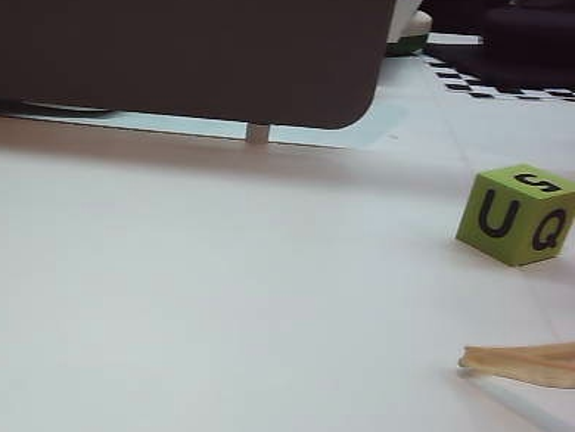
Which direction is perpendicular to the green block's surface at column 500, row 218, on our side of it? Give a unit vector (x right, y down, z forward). [-0.78, 0.15, -0.61]
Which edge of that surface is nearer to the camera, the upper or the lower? the upper edge
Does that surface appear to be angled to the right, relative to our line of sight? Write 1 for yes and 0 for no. 0
